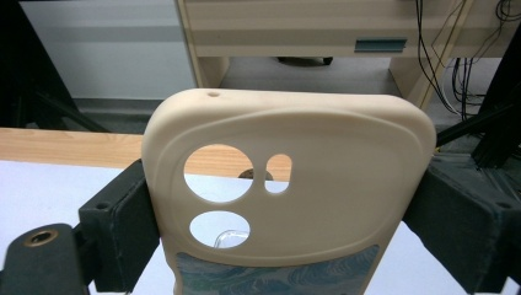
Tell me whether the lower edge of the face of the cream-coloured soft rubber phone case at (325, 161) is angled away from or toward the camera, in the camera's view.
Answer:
Away.
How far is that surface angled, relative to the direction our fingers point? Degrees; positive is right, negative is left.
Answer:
3
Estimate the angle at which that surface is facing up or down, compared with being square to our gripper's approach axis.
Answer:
Down by 10 degrees.
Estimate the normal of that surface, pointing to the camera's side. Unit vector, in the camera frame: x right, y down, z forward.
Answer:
[0.06, 0.47, -0.88]
